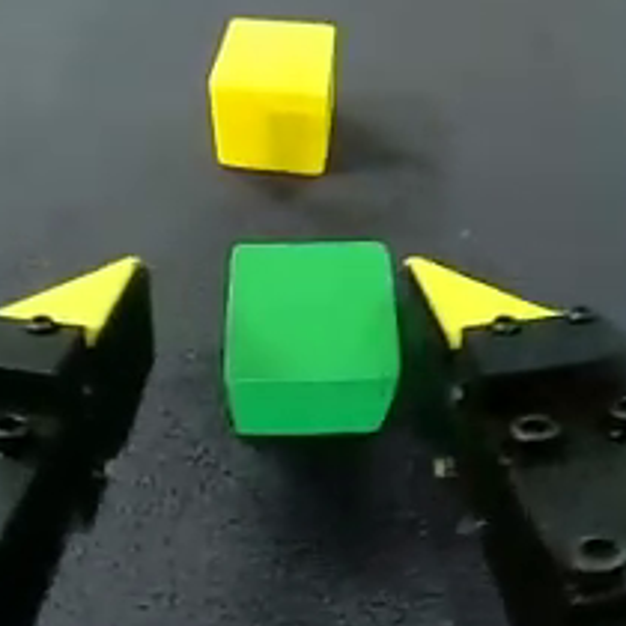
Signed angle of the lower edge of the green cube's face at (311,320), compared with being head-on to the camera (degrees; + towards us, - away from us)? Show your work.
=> Normal (right, down, forward): [0.01, -0.46, -0.89]
Result: 27
